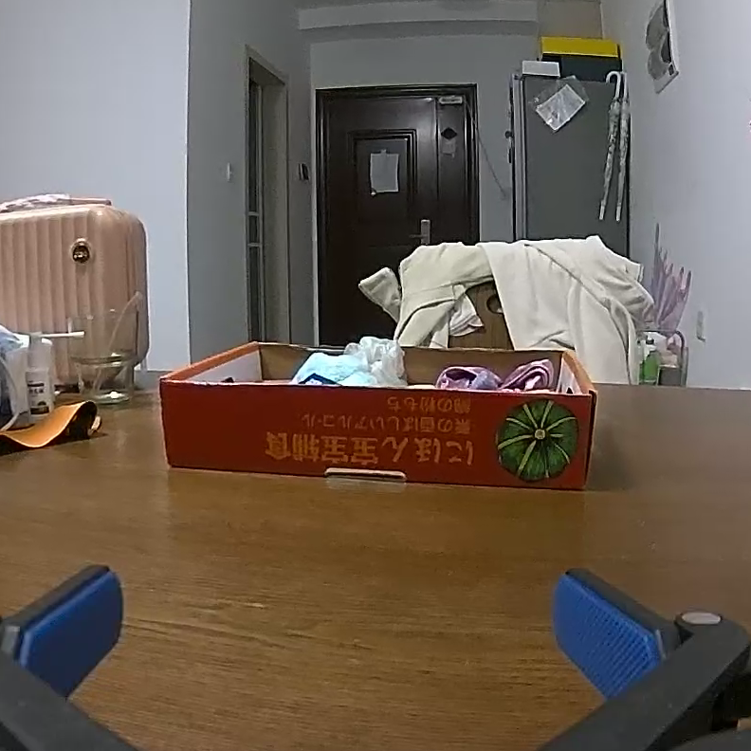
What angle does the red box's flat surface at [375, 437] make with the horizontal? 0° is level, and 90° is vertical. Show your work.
Normal (right, down, forward): [-0.17, 0.22, -0.96]
Up: [0.00, -0.98, -0.18]
Result: 88 degrees

